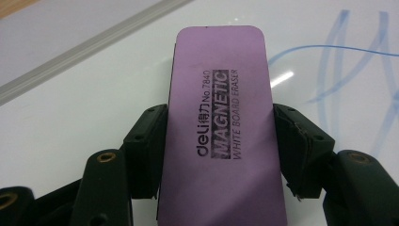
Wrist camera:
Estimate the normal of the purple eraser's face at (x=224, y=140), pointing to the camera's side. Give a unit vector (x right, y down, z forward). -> x=-0.04, y=-0.37, z=-0.93
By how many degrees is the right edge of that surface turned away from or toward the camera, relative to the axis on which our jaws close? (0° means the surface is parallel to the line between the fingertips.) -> Toward the camera by 2 degrees
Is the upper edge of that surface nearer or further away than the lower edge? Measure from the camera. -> Further away
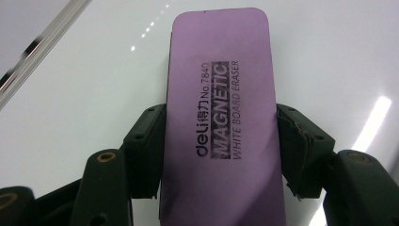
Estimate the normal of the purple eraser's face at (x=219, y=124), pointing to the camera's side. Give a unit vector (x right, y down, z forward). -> x=-0.09, y=-0.28, z=-0.96
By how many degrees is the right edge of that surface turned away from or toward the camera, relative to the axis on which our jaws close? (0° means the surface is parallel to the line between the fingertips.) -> Toward the camera by 5 degrees
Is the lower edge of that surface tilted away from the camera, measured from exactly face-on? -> No
